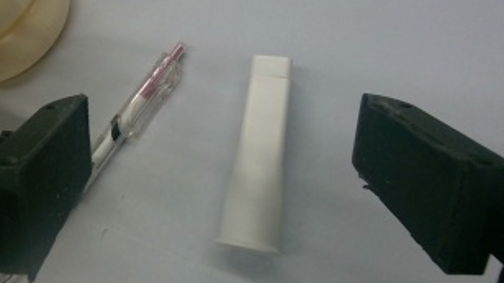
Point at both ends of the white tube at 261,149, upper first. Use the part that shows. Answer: 272,55 and 250,249
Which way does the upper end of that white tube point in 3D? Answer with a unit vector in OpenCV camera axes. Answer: x=0.13, y=-0.94, z=0.30
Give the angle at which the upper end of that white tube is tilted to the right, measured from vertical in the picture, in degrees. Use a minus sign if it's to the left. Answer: 7
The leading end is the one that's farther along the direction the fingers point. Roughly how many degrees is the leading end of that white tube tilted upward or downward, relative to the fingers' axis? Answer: upward by 49°
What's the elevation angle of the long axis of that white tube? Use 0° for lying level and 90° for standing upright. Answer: 1°
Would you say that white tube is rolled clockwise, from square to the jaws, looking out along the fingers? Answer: yes
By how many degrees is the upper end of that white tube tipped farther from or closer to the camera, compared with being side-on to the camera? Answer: farther from the camera by 18°
